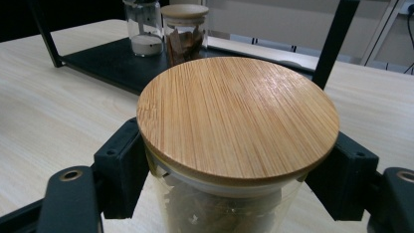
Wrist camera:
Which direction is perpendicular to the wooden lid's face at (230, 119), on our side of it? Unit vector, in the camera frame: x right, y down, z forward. [0.02, -0.75, -0.66]
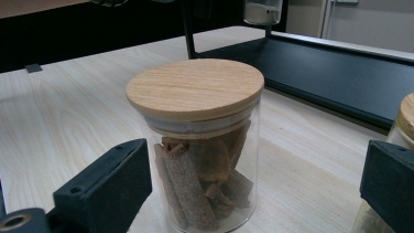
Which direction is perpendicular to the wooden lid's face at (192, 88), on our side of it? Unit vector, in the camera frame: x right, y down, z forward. [-0.09, -0.86, -0.50]
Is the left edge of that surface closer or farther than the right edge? Farther
